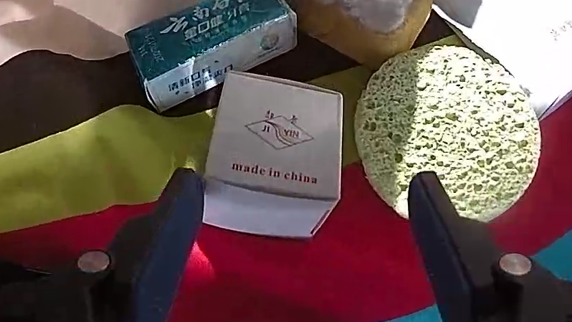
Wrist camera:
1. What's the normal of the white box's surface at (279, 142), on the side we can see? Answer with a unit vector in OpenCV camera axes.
[0.17, -0.43, -0.89]
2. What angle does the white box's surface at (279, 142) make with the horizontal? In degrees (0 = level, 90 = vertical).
12°
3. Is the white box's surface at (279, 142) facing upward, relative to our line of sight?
Yes
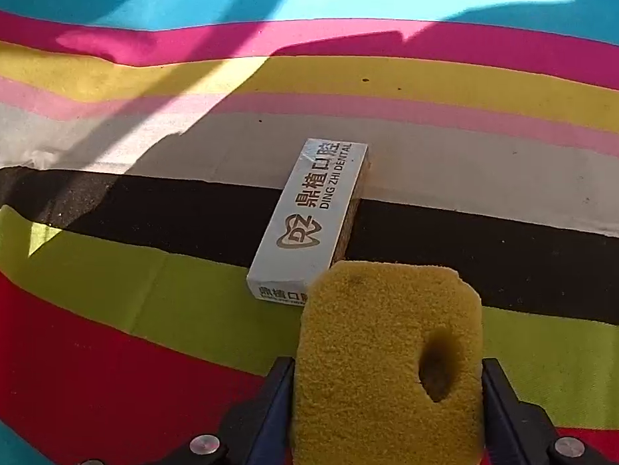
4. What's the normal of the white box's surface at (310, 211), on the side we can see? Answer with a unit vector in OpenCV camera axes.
[-0.17, -0.62, -0.77]
